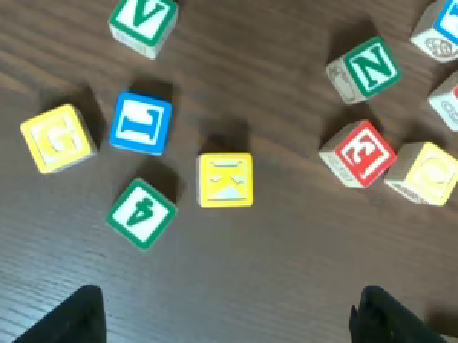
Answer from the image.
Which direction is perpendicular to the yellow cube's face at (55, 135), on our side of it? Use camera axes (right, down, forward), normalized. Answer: x=0.12, y=0.02, z=-0.99
